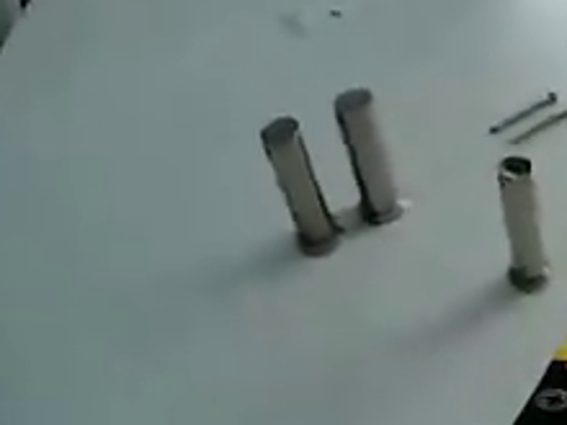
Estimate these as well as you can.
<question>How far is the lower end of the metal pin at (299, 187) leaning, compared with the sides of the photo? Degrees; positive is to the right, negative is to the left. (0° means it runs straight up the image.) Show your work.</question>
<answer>Ends: lower (327, 253); upper (275, 119)
Result: 21</answer>
